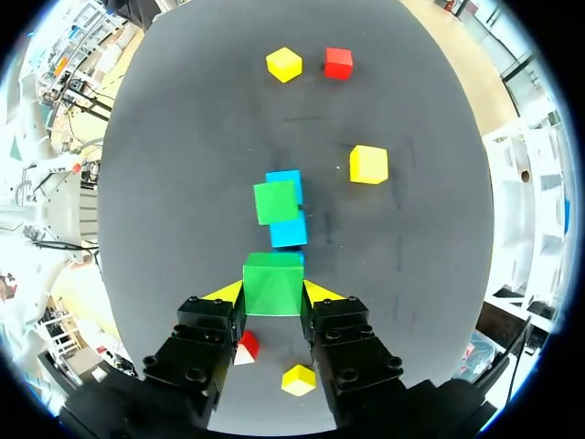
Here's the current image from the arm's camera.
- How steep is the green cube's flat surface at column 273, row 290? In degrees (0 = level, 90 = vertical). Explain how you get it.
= Normal (right, down, forward): x=0.08, y=0.00, z=-1.00
Up: x=-0.04, y=0.02, z=-1.00
Result: 7 deg
